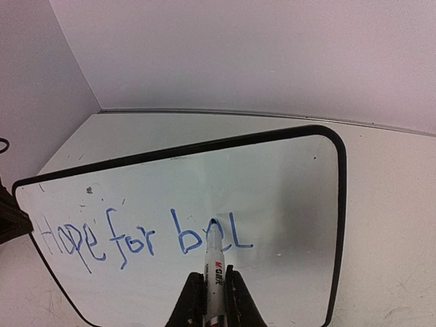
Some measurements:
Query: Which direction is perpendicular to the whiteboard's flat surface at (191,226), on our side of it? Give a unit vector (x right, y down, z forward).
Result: x=-0.12, y=0.28, z=-0.95
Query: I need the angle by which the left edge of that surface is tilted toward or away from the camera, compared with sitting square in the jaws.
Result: Away from the camera by 8°.
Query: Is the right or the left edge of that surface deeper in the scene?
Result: The left edge.
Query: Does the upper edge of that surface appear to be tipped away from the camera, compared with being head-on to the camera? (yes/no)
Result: No.
